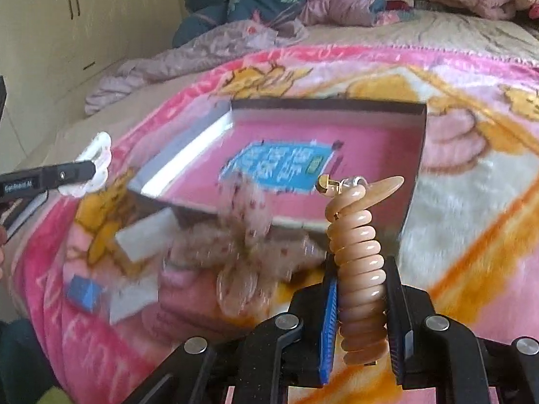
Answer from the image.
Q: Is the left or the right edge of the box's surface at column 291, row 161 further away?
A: the left edge
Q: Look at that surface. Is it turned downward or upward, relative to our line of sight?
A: upward
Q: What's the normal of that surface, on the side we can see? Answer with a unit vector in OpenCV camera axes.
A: (-0.26, -0.74, -0.62)
